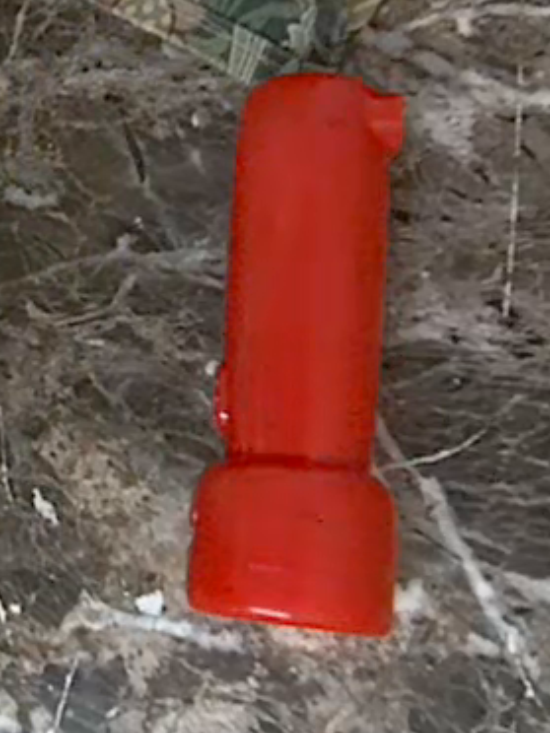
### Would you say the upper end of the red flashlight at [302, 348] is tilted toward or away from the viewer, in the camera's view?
Away.

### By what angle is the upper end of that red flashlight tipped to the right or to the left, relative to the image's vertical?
Right by 1 degree.

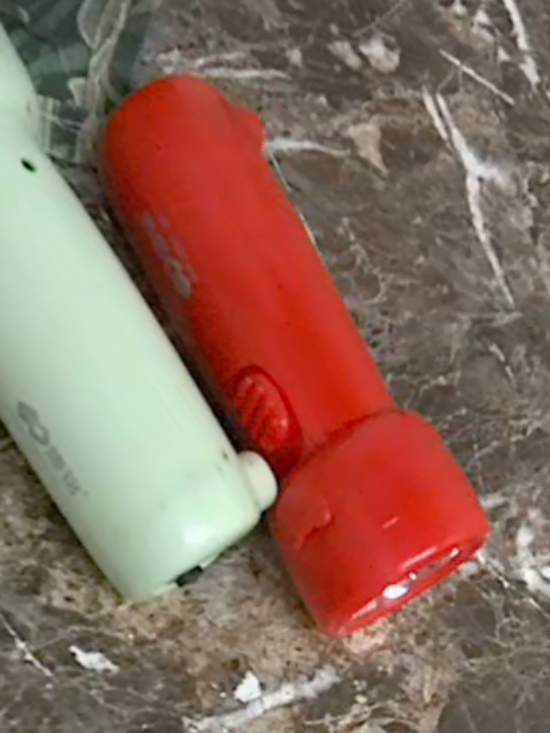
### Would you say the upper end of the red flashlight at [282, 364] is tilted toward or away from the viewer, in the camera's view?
Away.

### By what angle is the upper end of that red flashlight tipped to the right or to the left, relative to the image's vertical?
Left by 29 degrees.

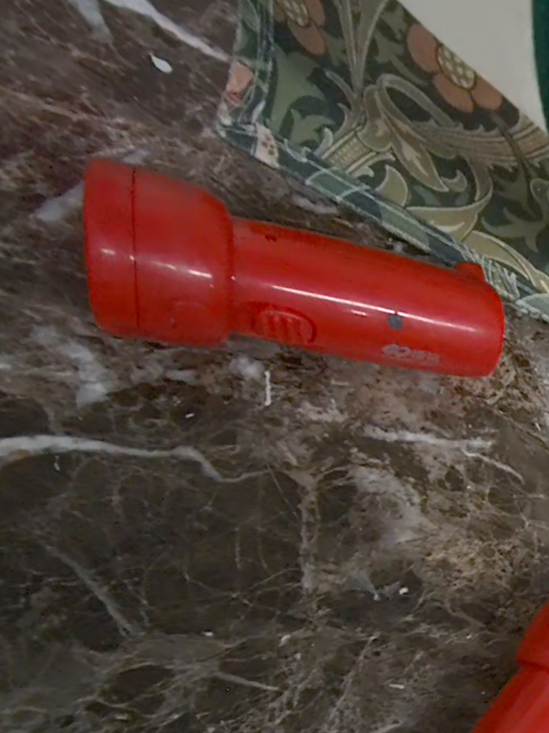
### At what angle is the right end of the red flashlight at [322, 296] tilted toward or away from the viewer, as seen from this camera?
Away by 10 degrees.

